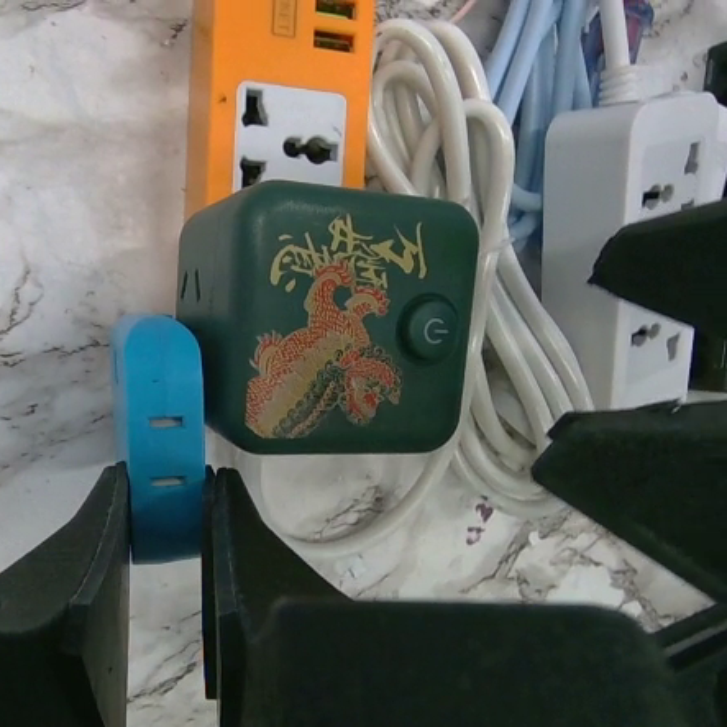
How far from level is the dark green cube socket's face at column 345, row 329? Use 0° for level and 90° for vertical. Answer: 7°
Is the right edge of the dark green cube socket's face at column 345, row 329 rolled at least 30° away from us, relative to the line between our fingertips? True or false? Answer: False
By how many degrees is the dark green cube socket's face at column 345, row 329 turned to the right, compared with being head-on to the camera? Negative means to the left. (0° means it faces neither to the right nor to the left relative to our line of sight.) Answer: 27
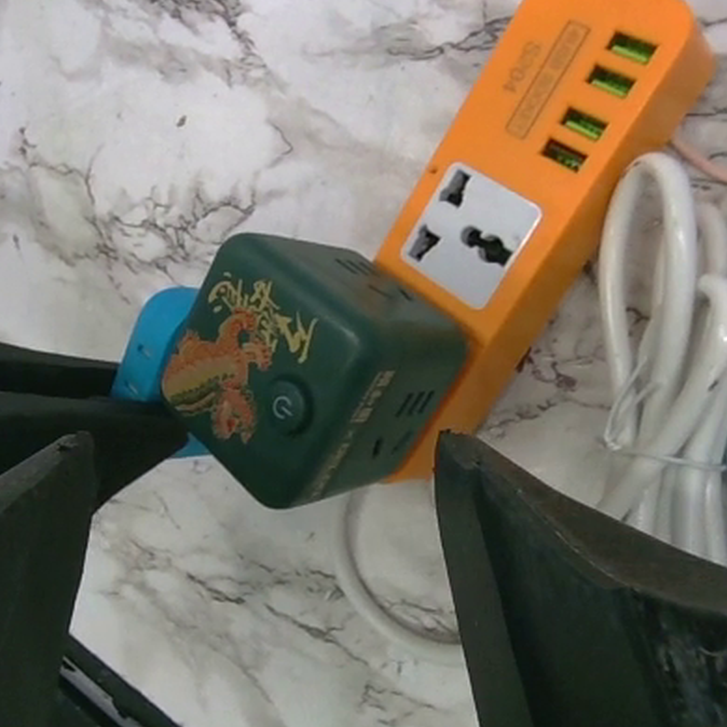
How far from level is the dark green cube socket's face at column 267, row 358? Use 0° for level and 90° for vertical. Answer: 5°
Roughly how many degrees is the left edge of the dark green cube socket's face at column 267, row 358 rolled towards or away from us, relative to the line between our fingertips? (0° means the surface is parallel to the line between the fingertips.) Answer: 35° away
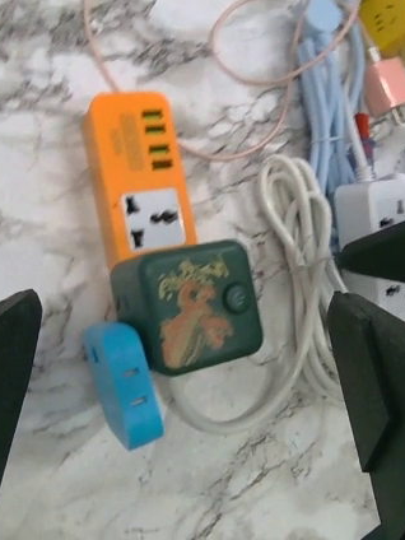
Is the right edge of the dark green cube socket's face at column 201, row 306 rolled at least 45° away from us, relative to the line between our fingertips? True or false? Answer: False
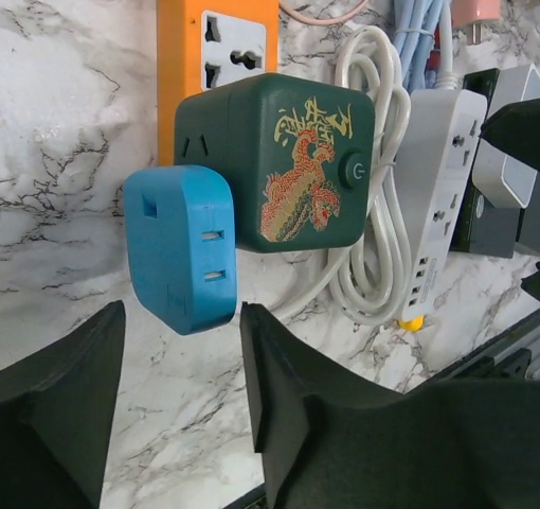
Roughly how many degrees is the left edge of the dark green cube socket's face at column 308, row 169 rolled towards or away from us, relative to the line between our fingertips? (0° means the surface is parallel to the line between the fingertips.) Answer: 30° towards
